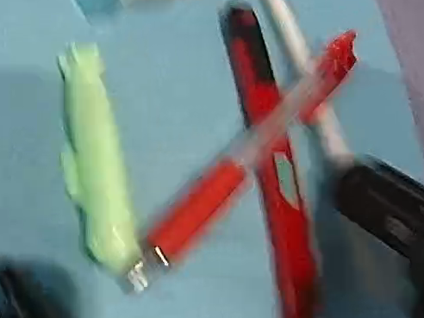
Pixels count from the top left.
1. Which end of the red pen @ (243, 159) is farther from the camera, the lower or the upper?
Upper
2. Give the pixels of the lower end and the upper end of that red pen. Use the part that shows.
(123, 280) and (357, 35)
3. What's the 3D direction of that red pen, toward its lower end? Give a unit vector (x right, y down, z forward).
(-0.59, 0.57, -0.57)
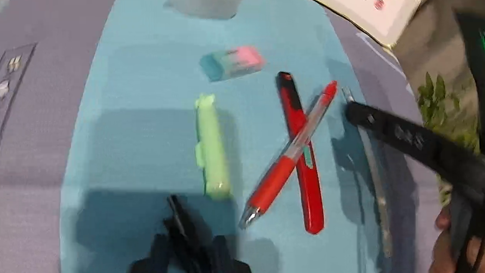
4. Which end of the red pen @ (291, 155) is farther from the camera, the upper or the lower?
Upper
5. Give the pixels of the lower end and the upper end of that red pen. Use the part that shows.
(241, 227) and (335, 81)
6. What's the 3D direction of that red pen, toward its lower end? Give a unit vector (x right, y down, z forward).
(-0.55, 0.63, -0.55)
